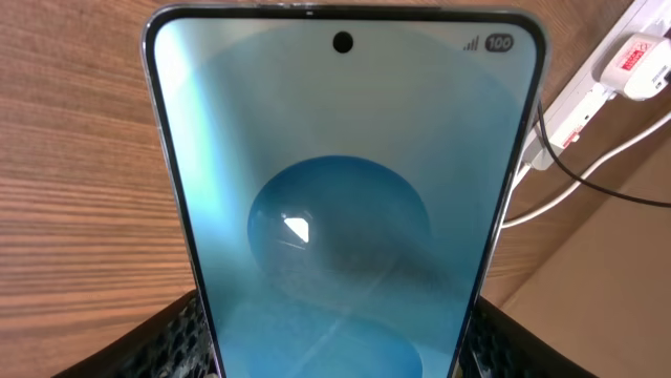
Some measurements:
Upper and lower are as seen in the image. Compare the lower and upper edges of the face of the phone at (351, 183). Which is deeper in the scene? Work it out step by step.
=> Normal (right, down, forward): x=-0.03, y=0.43, z=-0.90
Result: lower
